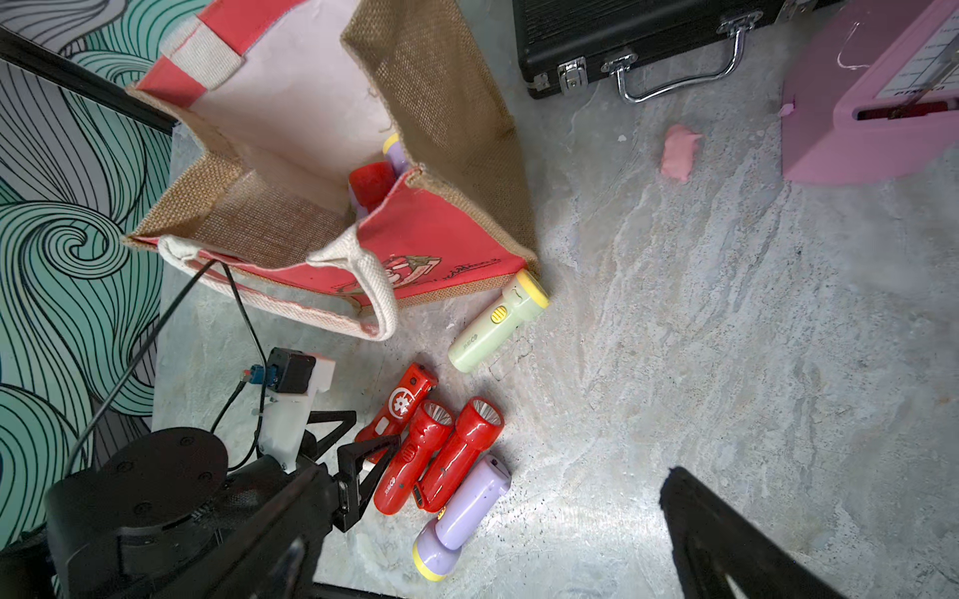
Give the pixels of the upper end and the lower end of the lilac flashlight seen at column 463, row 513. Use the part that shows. column 501, row 461 and column 420, row 572
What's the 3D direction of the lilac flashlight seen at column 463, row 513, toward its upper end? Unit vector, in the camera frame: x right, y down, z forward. [0.60, -0.79, -0.08]
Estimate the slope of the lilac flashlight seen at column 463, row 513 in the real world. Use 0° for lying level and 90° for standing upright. 2 deg.
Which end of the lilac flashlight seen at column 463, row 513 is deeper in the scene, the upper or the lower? Lower.
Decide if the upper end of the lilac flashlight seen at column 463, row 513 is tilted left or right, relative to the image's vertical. Right.
